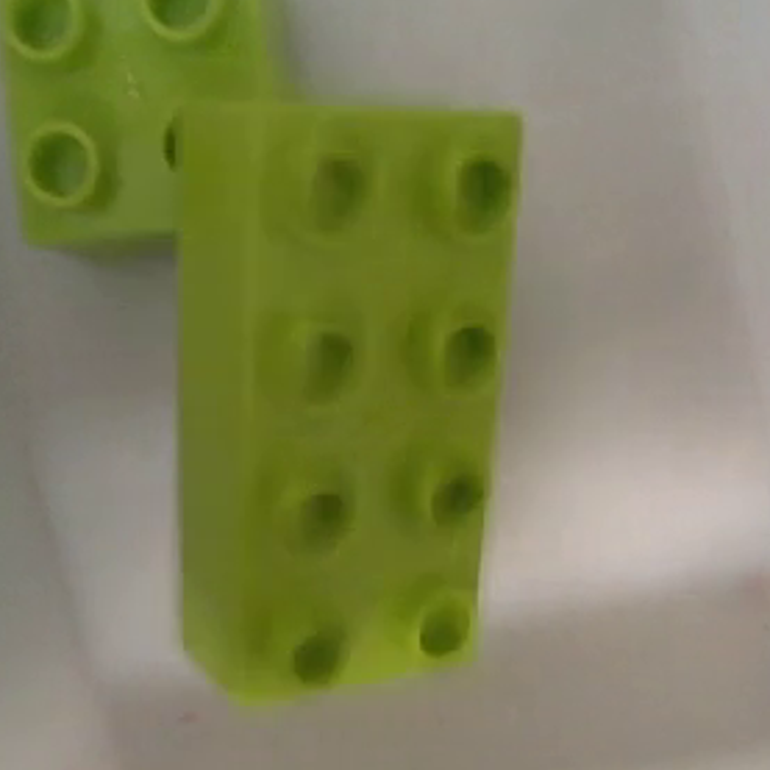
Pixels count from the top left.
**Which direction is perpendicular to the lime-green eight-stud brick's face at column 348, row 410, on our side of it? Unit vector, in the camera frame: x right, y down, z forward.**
x=0.46, y=0.07, z=-0.88

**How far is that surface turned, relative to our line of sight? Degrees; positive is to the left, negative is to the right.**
-26

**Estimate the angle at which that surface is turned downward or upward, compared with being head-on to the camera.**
5° down

